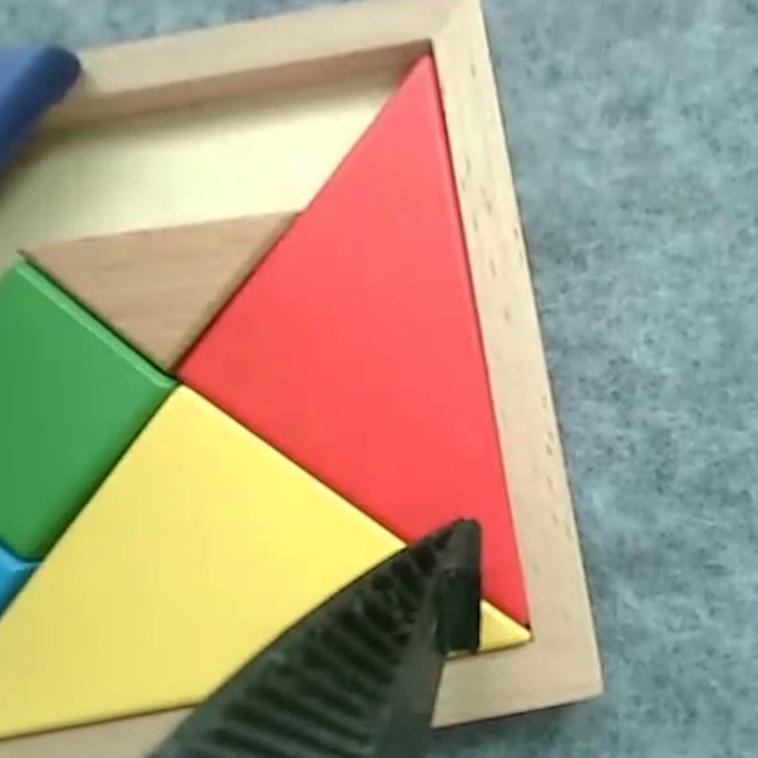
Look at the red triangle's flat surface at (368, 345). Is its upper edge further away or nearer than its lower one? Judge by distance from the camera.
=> further away
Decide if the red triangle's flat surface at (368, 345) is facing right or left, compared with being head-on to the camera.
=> left
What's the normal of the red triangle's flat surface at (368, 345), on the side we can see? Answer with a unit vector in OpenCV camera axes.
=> [-0.18, -0.17, -0.97]
